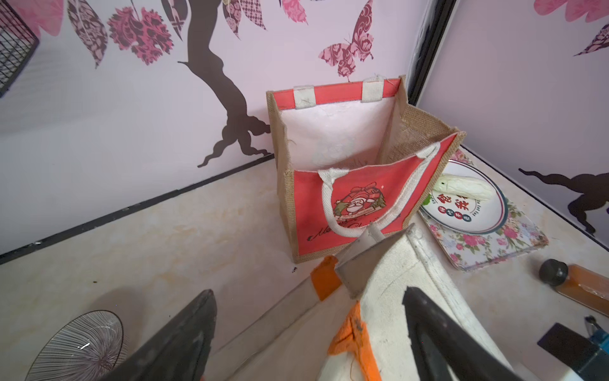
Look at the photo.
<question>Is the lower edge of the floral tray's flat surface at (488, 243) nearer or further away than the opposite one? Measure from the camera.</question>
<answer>Nearer</answer>
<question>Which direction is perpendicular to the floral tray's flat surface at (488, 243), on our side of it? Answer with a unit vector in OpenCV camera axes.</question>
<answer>[-0.03, -0.59, -0.81]</answer>
